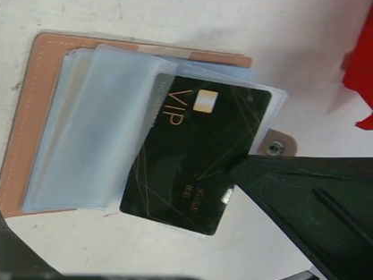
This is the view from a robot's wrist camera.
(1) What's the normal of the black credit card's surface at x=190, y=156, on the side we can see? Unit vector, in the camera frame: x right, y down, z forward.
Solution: x=0.08, y=0.32, z=-0.94
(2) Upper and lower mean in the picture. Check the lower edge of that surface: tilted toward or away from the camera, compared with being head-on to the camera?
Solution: away from the camera
